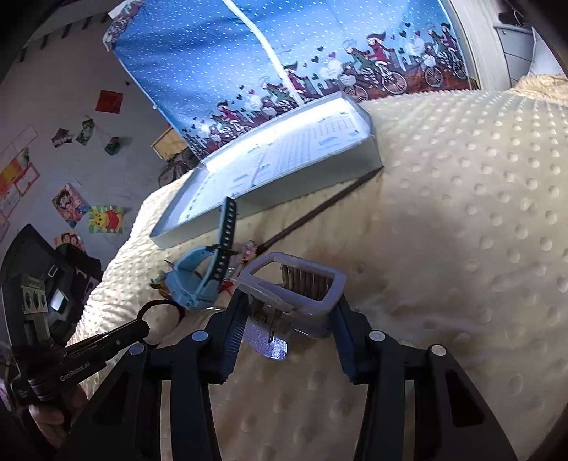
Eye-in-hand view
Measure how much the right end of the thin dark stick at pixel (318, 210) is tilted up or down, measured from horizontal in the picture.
34 deg up.
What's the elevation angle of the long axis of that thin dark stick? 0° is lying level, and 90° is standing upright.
2 deg.
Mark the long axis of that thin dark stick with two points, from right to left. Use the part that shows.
(382, 167) and (255, 253)
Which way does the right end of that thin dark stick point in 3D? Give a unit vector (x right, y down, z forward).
x=0.81, y=-0.55, z=-0.19
